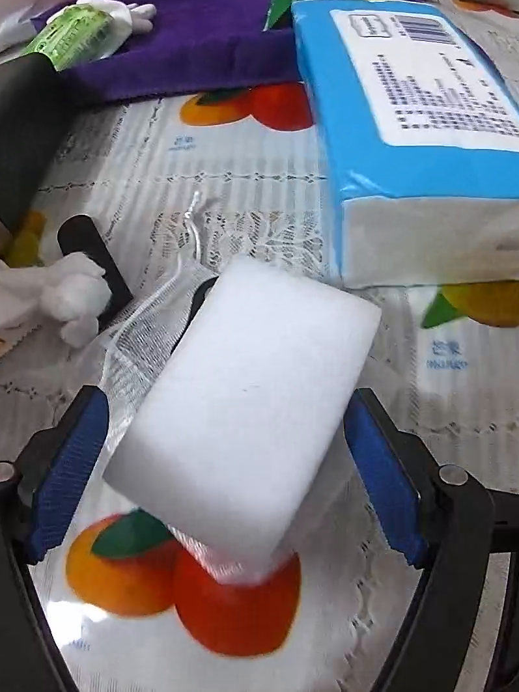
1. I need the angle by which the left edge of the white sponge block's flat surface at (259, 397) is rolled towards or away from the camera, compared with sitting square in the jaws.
6 deg away
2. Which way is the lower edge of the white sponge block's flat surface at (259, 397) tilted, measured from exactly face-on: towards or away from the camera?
Towards
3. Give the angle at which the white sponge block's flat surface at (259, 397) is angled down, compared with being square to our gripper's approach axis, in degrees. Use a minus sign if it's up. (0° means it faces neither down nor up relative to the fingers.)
-42
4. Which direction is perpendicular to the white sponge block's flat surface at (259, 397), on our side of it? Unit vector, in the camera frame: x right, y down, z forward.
(-0.02, -0.32, -0.95)
